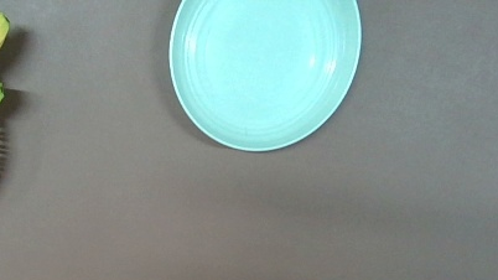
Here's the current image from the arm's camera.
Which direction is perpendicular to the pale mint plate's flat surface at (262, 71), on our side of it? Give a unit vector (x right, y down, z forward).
x=0.14, y=0.07, z=-0.99
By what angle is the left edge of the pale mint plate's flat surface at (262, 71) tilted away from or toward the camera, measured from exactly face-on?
9° toward the camera
